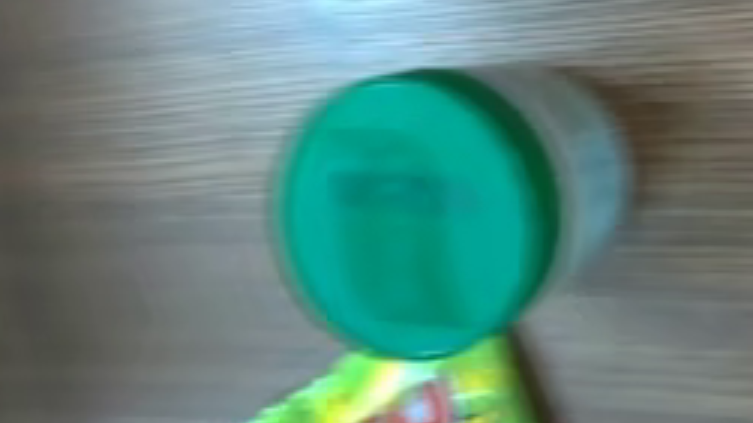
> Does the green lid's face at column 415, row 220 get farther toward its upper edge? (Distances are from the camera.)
No
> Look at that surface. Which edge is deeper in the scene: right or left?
Left
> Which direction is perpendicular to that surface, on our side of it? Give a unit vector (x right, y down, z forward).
(-0.49, 0.18, -0.85)
